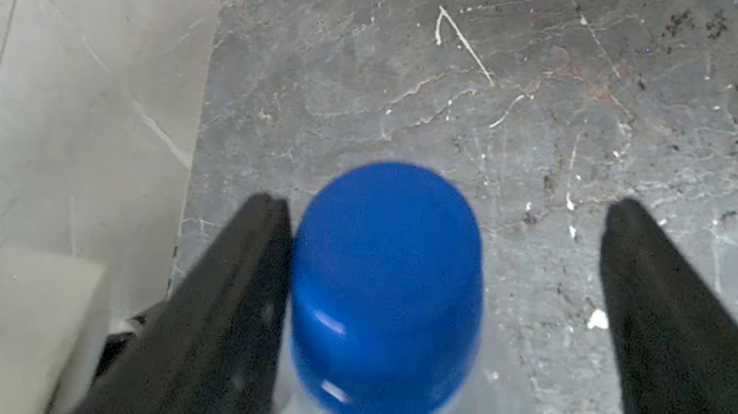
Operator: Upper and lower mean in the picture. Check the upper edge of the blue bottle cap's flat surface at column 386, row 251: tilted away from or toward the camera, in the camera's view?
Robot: Away
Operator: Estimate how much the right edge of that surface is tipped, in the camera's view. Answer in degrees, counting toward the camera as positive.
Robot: 0
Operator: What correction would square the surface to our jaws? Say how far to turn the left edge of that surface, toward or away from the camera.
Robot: Turn it away from the camera by 3 degrees
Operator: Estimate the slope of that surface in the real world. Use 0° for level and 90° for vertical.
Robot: 57 degrees
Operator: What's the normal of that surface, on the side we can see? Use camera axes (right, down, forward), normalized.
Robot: [-0.03, -0.47, -0.88]
